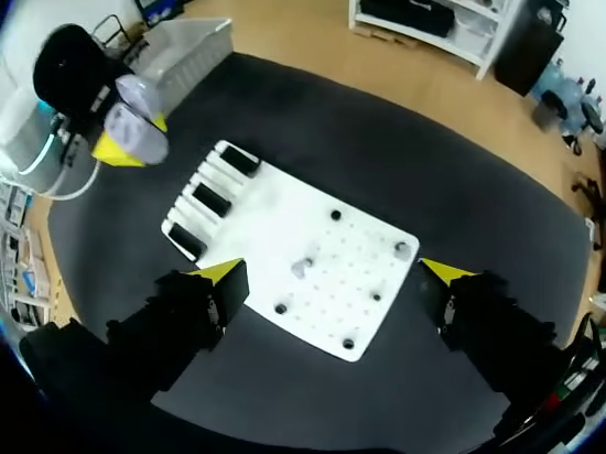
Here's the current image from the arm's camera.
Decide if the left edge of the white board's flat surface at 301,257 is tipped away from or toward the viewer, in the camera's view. Away from the viewer.
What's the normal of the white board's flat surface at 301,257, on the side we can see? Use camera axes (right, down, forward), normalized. (-0.14, -0.22, -0.96)
